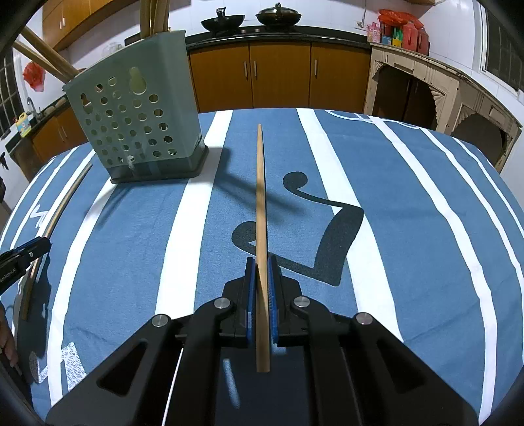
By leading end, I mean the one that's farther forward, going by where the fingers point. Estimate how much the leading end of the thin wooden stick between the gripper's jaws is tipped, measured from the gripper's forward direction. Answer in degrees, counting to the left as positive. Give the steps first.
Ends: upper (260, 124); lower (263, 372)
Axis, lower to upper (right, down, forward): x=-0.01, y=-0.75, z=0.66
Fingers: x=0.00, y=-0.26, z=0.97
Result: 1
